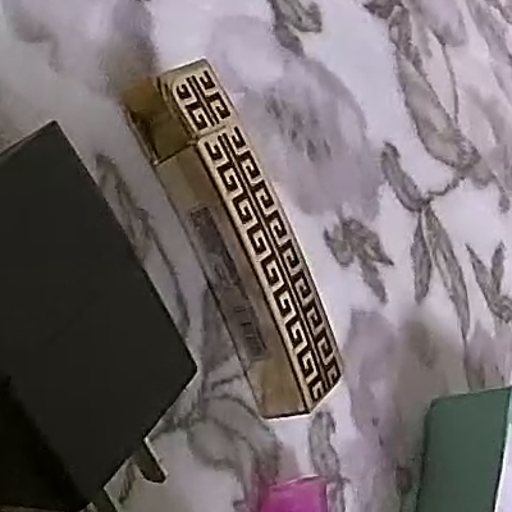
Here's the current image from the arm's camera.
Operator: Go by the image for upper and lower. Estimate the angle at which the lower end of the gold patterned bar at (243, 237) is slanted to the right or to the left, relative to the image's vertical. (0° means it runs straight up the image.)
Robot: 24 deg to the right.
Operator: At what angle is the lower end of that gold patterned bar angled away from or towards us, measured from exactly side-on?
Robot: 6 deg away from us.
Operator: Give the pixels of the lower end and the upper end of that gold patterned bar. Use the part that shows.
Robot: (310, 411) and (159, 71)
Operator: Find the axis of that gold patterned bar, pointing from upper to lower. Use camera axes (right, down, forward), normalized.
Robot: x=0.42, y=0.90, z=0.13
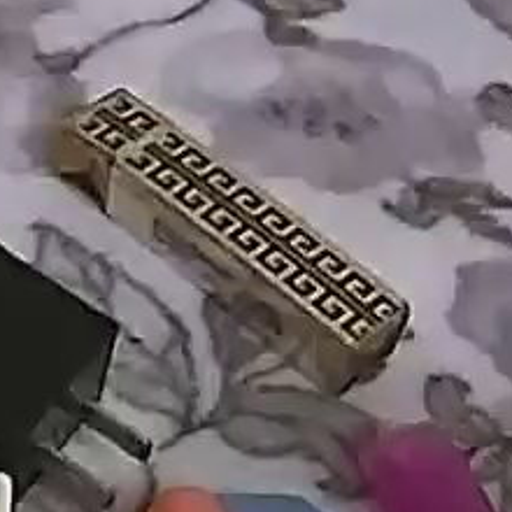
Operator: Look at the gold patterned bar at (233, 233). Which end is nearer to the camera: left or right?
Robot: The right end.
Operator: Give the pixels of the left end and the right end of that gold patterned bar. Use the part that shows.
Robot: (74, 108) and (386, 364)
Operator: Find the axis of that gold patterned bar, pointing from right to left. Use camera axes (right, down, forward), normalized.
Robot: x=-0.72, y=-0.59, z=0.36
